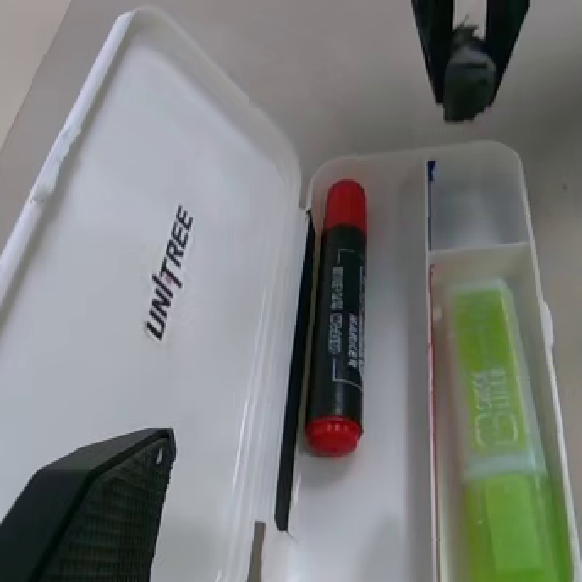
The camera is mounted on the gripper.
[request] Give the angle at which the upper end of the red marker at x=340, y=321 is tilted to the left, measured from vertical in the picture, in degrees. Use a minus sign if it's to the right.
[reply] -3
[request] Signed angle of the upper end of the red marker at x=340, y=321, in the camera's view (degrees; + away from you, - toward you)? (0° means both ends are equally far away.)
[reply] 43
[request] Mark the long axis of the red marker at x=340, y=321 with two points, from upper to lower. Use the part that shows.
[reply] x=346, y=180 and x=333, y=456
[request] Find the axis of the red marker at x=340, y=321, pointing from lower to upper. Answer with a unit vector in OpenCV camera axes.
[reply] [0.08, -0.73, 0.68]
